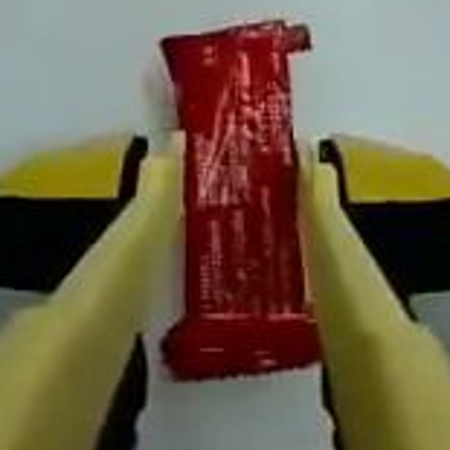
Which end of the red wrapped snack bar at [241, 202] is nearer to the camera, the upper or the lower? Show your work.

Ends: upper [231, 23]; lower [252, 377]
Axis, lower to upper (right, down, forward): x=-0.04, y=-0.98, z=0.20
Result: The lower end.

